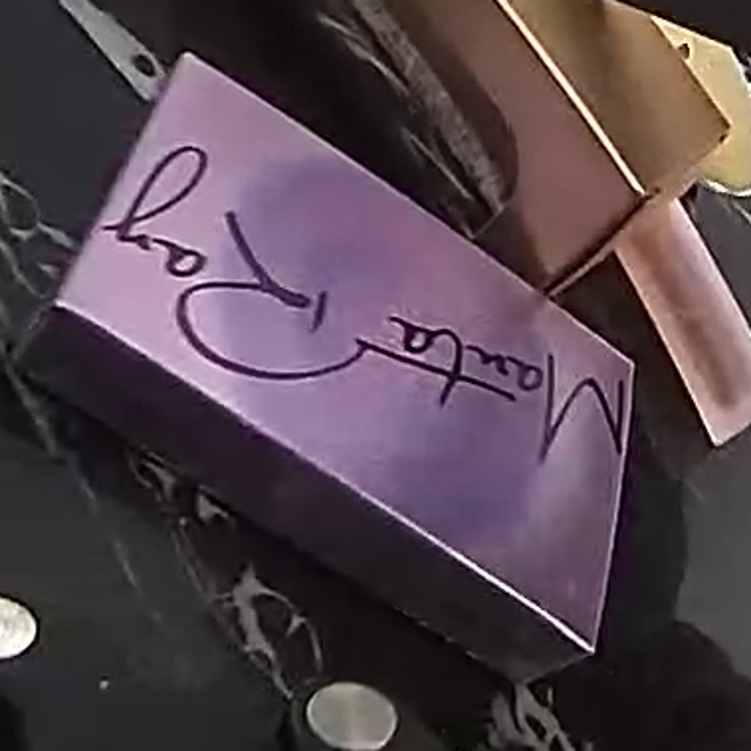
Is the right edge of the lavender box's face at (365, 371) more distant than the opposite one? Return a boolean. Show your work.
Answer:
Normal (right, down, forward): x=0.57, y=-0.44, z=-0.70
Result: True
